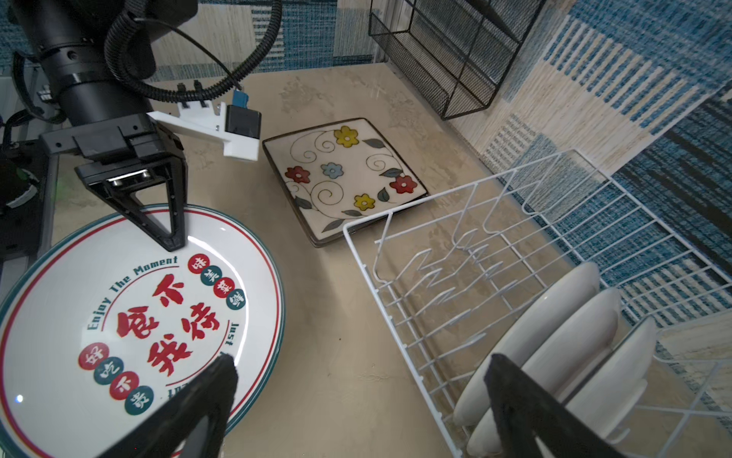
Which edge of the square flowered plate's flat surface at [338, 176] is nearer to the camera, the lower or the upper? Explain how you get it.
Normal (right, down, forward): x=0.20, y=-0.56, z=-0.80
Result: lower

